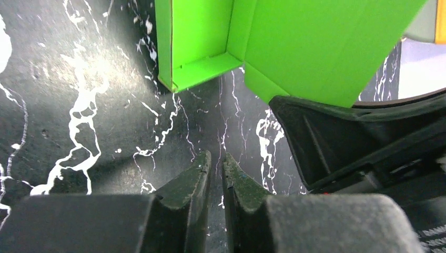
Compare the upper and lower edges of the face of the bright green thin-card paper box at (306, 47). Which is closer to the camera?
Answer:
Upper
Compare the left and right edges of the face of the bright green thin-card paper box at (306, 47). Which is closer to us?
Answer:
Right
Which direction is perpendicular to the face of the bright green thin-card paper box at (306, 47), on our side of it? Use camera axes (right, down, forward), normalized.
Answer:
[-0.77, 0.41, -0.48]
